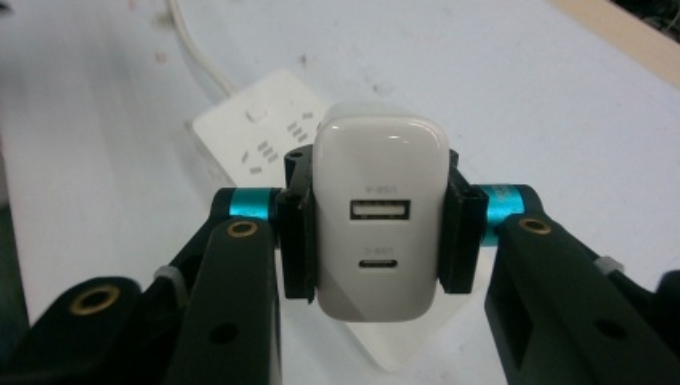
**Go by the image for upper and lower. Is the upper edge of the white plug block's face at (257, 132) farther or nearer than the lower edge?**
Farther.

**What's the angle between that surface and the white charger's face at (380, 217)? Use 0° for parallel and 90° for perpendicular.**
42°.

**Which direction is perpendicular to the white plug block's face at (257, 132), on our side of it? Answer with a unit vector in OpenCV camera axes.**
x=-0.04, y=-0.45, z=-0.89

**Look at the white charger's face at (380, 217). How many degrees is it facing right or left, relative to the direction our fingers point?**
Left by 2°.

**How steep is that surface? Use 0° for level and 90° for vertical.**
43°.

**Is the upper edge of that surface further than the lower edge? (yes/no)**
No.

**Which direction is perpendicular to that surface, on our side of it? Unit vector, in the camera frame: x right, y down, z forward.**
x=-0.02, y=0.27, z=-0.96

